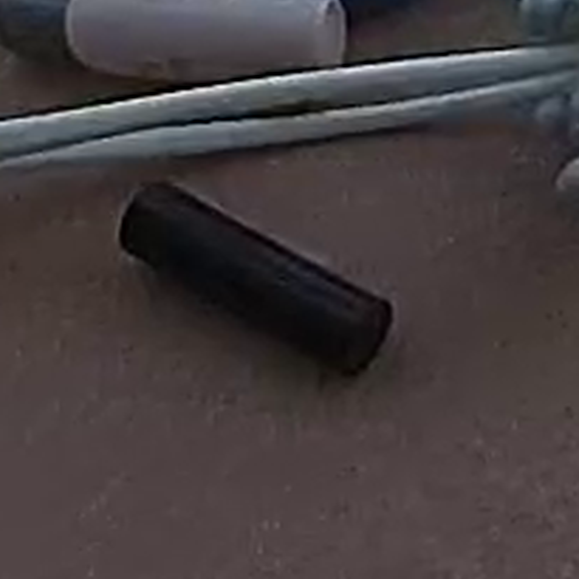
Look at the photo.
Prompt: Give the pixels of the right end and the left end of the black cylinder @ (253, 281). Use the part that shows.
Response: (385, 352) and (124, 206)

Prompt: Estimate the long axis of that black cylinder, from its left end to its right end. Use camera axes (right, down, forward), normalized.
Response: [0.82, 0.46, -0.33]

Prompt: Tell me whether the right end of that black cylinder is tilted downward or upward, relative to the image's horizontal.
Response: down

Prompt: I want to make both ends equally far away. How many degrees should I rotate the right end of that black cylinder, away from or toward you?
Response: turn it 21° away from me

